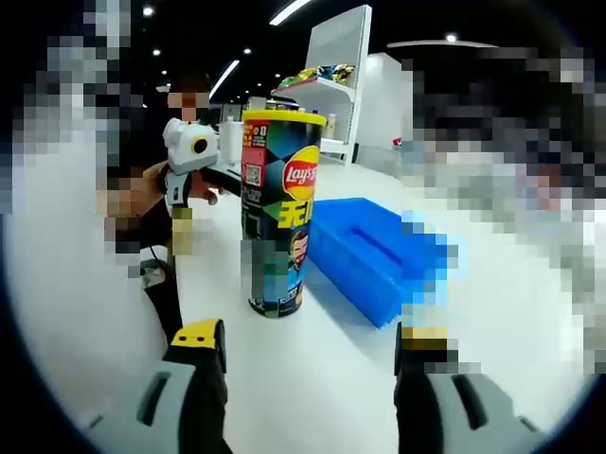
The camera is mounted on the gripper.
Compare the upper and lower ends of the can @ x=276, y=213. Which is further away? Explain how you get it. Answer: Ends: upper x=280, y=110; lower x=280, y=317
Axis, lower to upper (right, down, forward): (0.05, -0.89, -0.46)
Result: lower
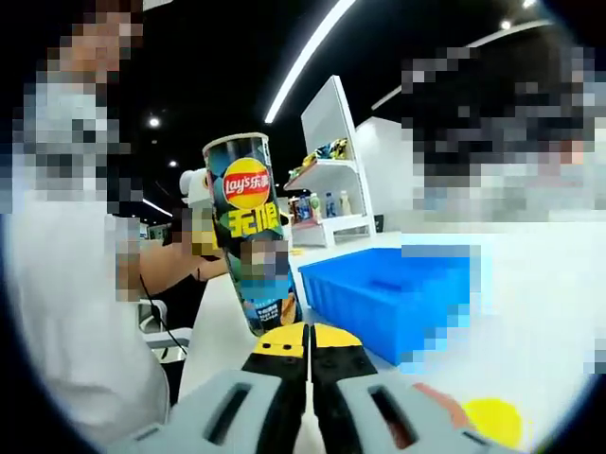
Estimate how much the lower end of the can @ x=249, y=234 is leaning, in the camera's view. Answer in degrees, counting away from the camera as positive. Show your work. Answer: Ends: lower x=273, y=332; upper x=236, y=134
Axis, upper to lower (right, down, forward): (0.13, 0.97, 0.20)
Result: 14
